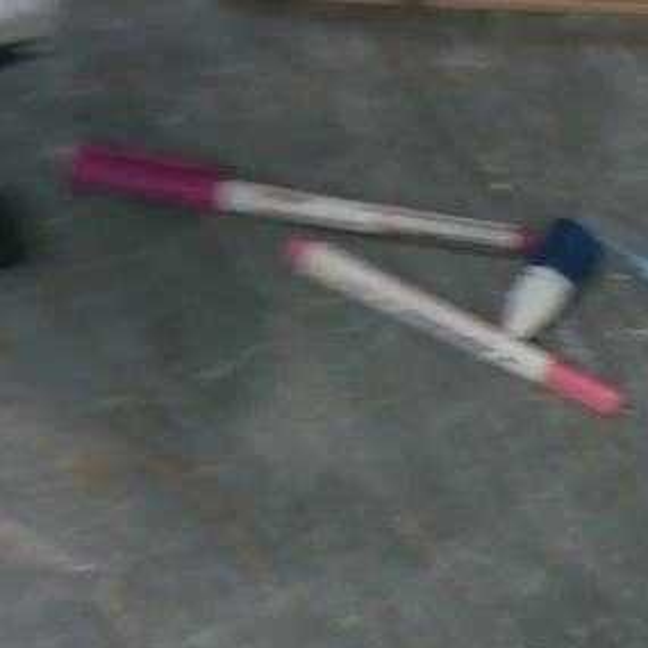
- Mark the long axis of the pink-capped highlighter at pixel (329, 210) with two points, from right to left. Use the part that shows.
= (535, 245) and (68, 164)
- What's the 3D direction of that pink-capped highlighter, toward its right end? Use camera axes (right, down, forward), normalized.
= [1.00, 0.08, -0.05]
